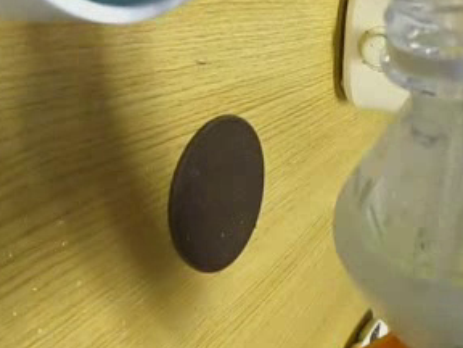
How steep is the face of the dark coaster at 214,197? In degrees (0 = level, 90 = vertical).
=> 0°
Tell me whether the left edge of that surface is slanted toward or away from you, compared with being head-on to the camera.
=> toward
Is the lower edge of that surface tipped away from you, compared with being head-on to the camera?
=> yes
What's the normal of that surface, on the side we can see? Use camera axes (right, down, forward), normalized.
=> (0.80, 0.19, -0.56)
